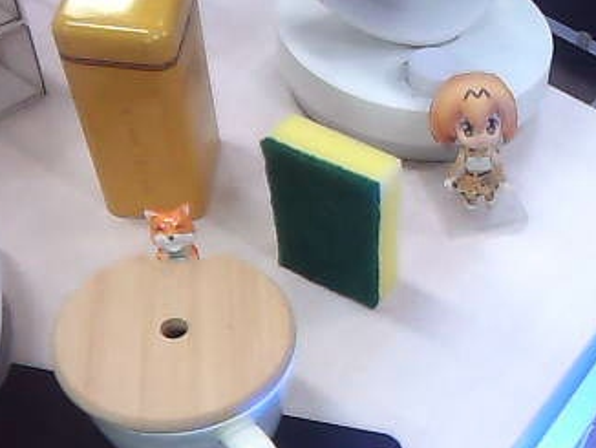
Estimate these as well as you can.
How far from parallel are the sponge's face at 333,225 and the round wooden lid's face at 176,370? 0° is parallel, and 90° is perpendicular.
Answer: 89 degrees.
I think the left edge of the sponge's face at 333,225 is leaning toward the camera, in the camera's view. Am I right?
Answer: No.
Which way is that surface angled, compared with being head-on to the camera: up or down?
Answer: Down.
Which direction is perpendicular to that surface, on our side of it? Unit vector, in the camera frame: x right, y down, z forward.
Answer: [-0.52, 0.62, -0.59]
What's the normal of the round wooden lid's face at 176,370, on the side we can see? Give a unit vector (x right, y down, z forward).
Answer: [-0.04, -0.70, -0.71]
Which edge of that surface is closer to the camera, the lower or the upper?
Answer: Lower.
